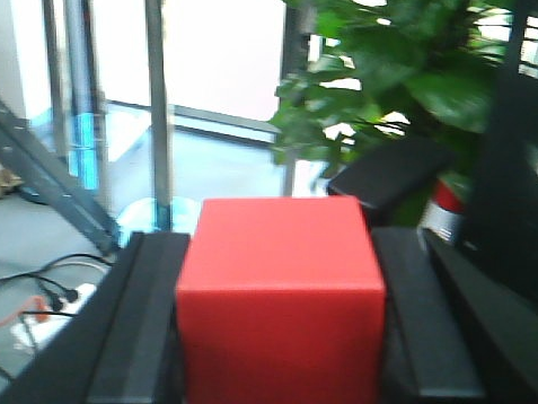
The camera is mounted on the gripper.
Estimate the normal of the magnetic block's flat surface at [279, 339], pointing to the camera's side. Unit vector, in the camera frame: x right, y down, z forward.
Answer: x=-0.03, y=0.47, z=-0.88
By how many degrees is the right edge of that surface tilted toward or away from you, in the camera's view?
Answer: 1° toward me.
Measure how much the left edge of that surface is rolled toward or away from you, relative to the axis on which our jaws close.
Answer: 2° away from me.
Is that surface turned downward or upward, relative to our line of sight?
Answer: Downward.
